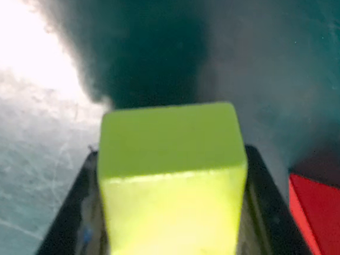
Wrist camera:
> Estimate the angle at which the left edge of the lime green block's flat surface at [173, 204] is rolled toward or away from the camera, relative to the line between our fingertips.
toward by 6 degrees
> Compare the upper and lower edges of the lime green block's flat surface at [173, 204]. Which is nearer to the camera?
upper
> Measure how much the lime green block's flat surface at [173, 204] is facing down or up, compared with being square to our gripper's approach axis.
down by 1 degree
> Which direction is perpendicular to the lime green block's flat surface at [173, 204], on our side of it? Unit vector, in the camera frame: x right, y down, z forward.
[0.10, 0.81, -0.58]
